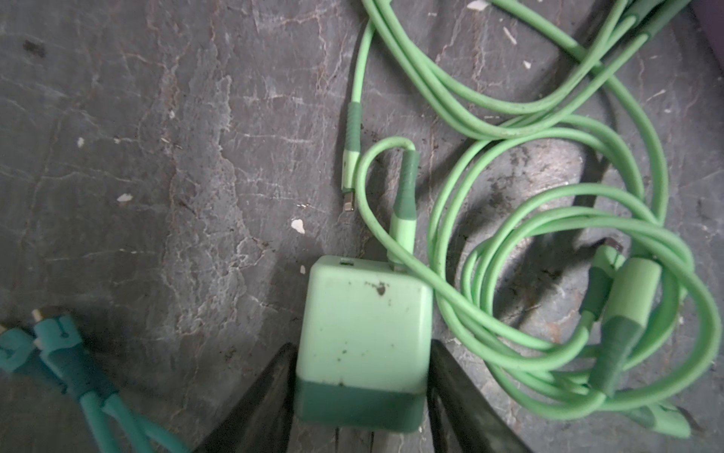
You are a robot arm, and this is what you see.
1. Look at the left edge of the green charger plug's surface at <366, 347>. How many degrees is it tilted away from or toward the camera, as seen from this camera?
2° toward.
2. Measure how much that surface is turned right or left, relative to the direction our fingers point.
0°.
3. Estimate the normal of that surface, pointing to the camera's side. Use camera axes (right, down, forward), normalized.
(0.01, -0.01, -1.00)
